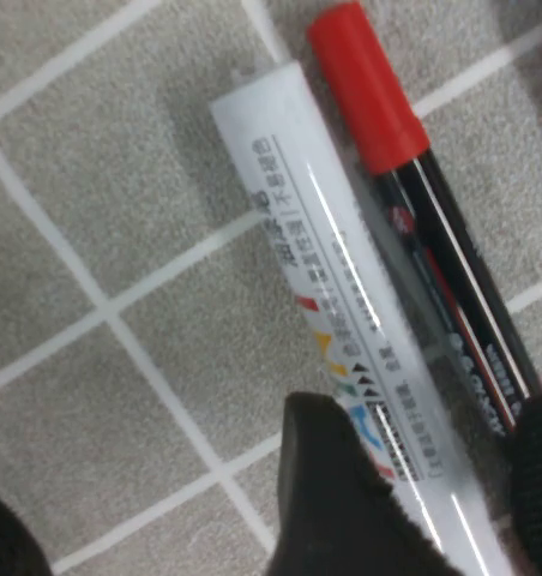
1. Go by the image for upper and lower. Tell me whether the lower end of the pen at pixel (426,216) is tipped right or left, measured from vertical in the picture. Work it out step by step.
Ends: lower (529,427); upper (326,11)
Result: right
